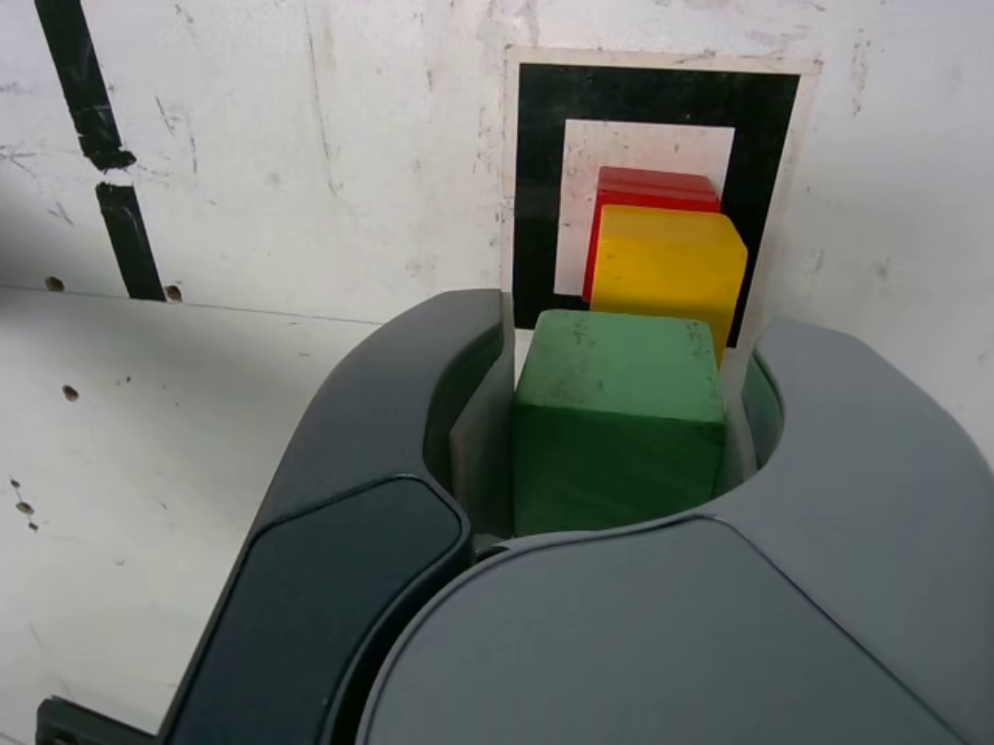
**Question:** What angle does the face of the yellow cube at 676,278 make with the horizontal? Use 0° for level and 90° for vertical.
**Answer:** 11°

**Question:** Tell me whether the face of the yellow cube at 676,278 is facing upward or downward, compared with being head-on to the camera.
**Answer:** down

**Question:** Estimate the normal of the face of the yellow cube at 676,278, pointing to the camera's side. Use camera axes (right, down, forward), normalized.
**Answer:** [-0.18, 0.31, -0.93]

